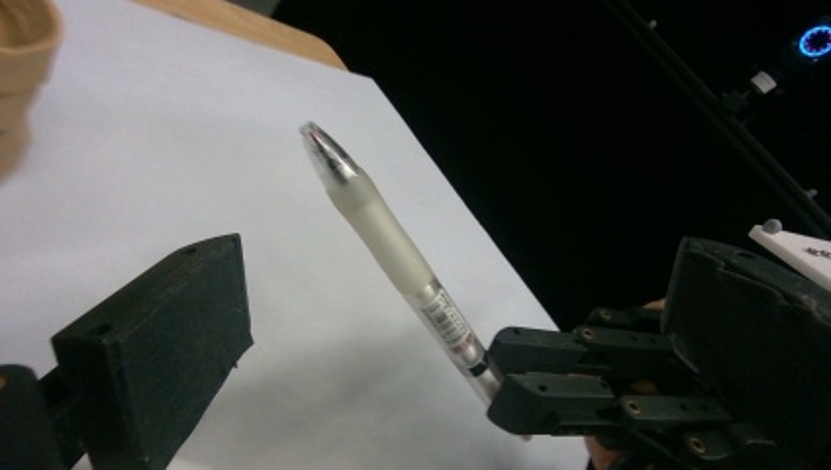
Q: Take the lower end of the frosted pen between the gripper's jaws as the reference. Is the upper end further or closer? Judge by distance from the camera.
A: closer
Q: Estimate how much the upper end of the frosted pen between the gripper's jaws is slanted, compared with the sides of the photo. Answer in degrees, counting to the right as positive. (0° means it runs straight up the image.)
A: -35
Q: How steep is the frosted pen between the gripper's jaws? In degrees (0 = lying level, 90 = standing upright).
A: 19 degrees
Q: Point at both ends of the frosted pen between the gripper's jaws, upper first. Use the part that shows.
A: 304,124 and 497,398
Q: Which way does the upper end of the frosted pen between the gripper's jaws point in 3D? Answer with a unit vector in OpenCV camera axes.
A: x=-0.48, y=-0.74, z=-0.47
